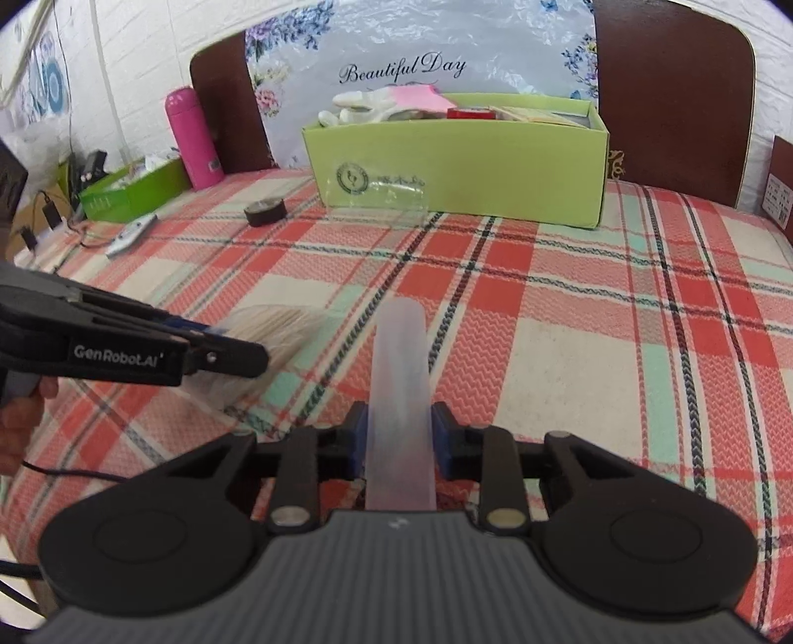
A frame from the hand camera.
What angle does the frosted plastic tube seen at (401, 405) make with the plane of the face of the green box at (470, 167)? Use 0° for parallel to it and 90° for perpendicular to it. 66 degrees
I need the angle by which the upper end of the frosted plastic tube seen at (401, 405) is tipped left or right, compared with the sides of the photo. 1 degree right
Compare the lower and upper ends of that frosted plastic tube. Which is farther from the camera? upper
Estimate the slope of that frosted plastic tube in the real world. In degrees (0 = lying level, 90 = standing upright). 7 degrees
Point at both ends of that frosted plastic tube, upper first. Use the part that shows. (403, 298) and (400, 510)
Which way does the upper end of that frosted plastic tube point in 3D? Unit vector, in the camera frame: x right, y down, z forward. x=0.02, y=-0.59, z=0.81
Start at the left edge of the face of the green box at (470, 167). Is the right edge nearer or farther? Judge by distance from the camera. nearer
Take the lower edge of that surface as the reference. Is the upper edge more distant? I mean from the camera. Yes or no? no
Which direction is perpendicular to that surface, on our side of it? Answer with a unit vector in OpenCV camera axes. x=-0.38, y=0.69, z=-0.62
